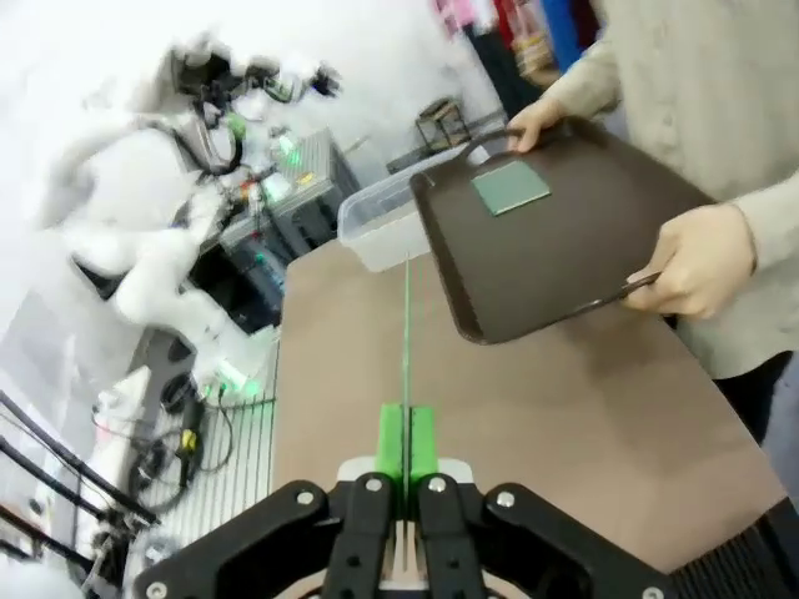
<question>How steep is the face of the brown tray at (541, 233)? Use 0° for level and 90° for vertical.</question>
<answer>1 degree</answer>
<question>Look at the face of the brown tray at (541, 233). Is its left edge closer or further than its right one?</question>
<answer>Further</answer>
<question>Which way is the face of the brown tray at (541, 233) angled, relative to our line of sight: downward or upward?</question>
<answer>Up</answer>
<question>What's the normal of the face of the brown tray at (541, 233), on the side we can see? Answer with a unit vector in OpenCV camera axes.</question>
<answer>(-0.39, -0.70, -0.60)</answer>
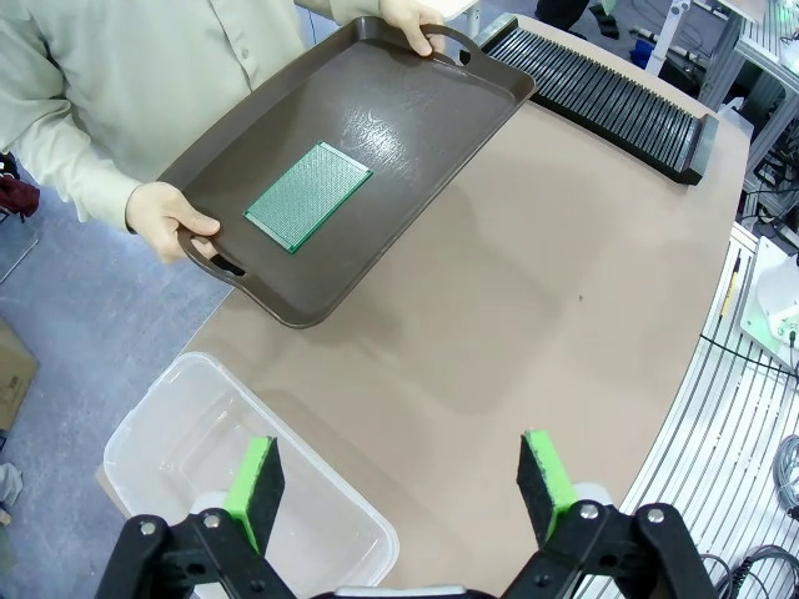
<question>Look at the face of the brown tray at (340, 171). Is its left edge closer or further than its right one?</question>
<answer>Further</answer>
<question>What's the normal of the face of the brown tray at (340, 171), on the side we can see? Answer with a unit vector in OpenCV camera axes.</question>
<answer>(-0.10, -0.37, -0.93)</answer>
